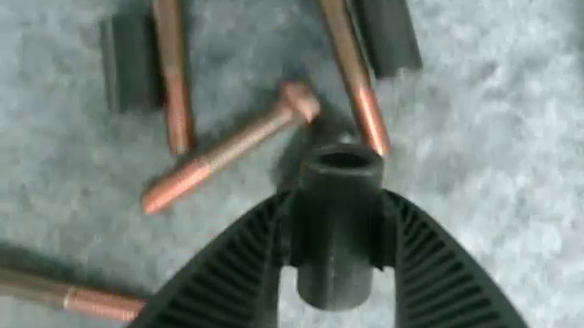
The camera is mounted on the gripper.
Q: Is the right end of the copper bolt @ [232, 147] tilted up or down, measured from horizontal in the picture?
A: up
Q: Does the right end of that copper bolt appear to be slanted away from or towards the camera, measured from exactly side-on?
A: towards
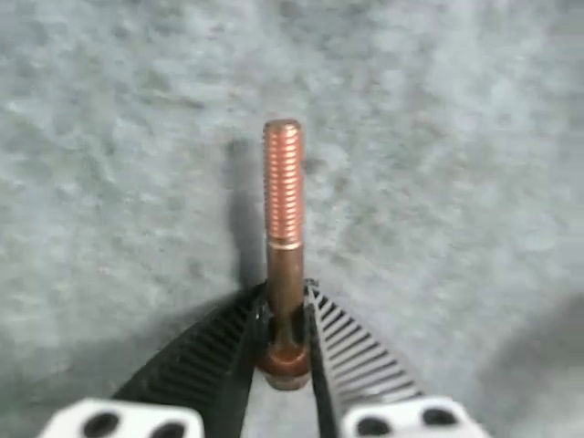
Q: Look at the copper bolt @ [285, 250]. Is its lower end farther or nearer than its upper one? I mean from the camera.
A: farther
